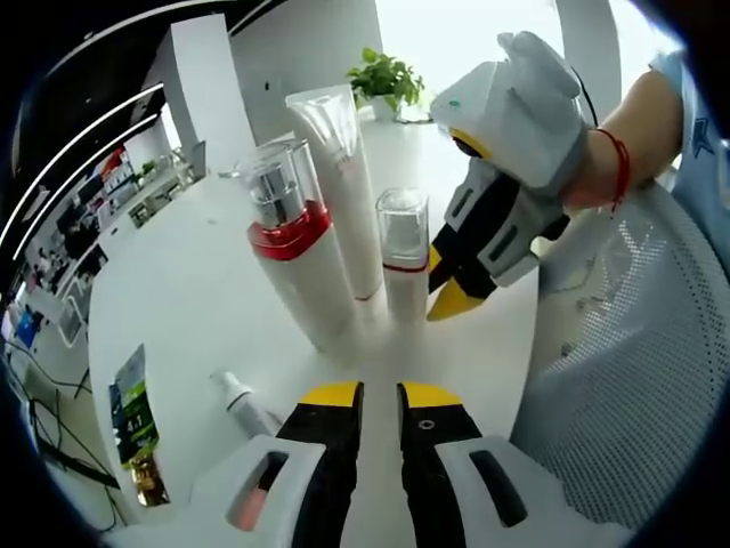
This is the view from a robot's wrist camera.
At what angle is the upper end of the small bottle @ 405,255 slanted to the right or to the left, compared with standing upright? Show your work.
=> Ends: upper 400,188; lower 408,322
Axis, lower to upper (right, down, forward): (-0.16, -0.70, -0.70)
Up: (-0.15, -0.70, -0.70)
Result: 1° left
